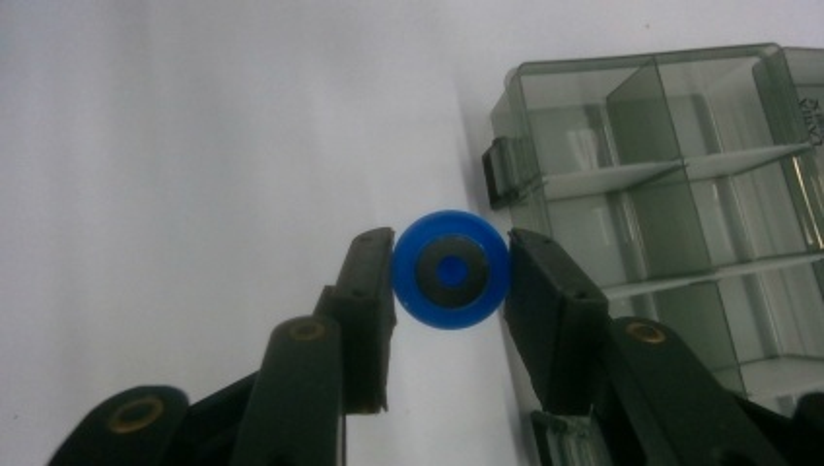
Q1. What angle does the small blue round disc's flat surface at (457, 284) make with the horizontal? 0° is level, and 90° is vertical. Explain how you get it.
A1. Normal (right, down, forward): x=-0.11, y=0.17, z=-0.98
Up: x=0.13, y=-0.17, z=-0.98
Result: 24°.

